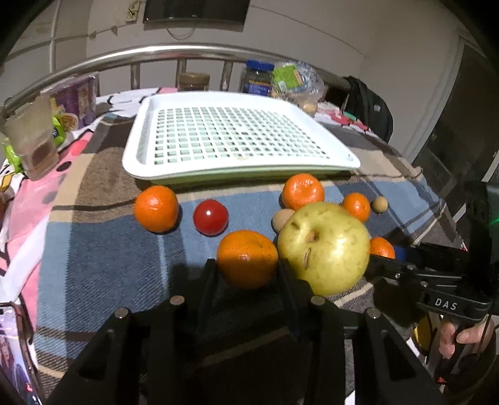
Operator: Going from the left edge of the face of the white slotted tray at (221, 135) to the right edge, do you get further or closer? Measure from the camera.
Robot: Further
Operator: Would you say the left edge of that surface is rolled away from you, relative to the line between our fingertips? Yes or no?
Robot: No
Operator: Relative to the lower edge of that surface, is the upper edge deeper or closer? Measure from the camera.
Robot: Deeper
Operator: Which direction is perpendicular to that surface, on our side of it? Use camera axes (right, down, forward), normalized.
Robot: [0.21, -0.66, -0.72]
